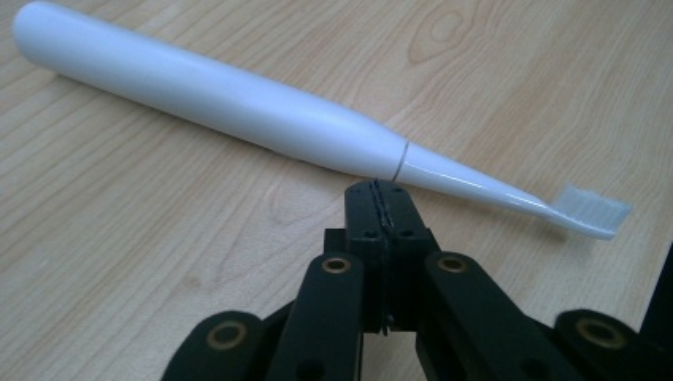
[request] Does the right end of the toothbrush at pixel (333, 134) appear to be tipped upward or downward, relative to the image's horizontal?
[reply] Down
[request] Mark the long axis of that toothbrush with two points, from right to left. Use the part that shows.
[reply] (618, 233) and (13, 23)
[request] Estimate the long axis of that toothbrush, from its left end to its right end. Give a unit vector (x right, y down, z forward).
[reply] (0.94, 0.33, -0.02)
